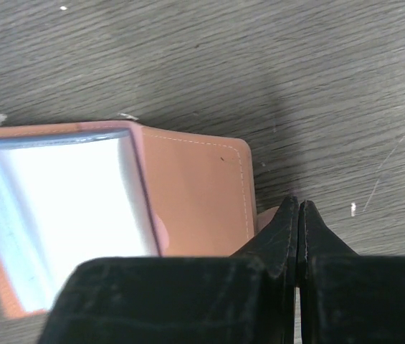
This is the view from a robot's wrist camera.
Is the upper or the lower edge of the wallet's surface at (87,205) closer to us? The upper edge.
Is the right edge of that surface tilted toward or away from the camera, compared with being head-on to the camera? Toward the camera.
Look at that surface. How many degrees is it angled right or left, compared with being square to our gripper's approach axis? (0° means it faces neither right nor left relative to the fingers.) 7° right.
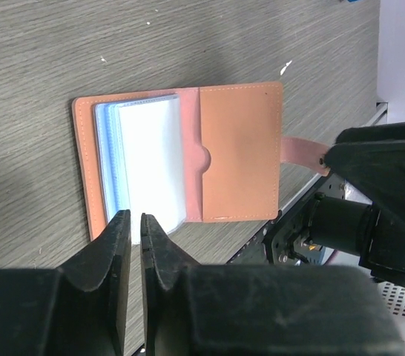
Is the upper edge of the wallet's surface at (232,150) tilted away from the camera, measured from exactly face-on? No.
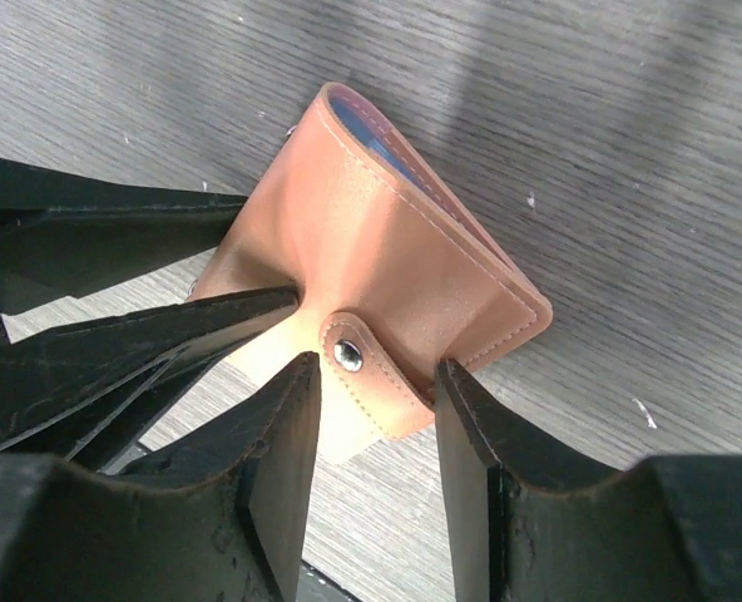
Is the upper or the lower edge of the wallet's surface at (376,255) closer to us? The upper edge.
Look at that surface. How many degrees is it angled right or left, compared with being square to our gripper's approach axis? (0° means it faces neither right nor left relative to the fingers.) 24° left.
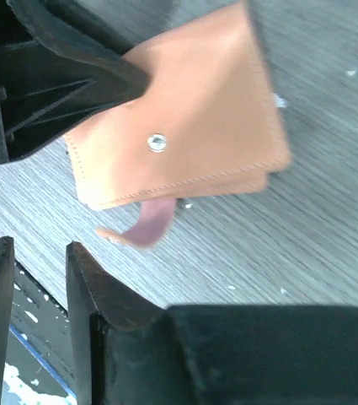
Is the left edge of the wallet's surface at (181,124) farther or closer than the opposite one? Farther.
